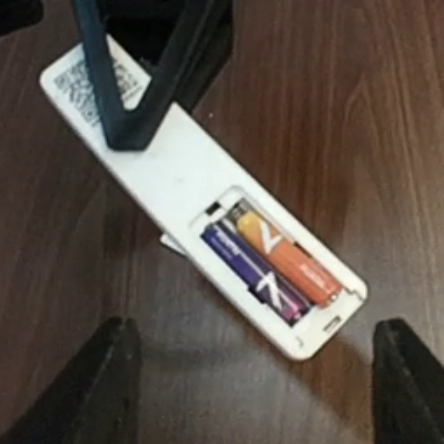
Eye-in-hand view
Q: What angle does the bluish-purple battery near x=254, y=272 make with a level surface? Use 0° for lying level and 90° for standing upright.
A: 12°
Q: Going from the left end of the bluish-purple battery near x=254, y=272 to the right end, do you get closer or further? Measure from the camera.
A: closer
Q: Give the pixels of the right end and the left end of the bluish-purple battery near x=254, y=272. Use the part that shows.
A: x=301, y=317 and x=208, y=226
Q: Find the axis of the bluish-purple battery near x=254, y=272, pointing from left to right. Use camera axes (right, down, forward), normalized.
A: (0.68, 0.69, -0.24)
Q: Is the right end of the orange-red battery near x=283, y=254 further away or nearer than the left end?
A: nearer
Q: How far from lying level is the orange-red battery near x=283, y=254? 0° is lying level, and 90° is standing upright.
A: 11°
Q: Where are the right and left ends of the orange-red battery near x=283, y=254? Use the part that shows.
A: x=333, y=299 and x=234, y=209
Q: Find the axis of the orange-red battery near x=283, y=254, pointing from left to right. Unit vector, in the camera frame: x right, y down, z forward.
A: (0.70, 0.67, -0.26)
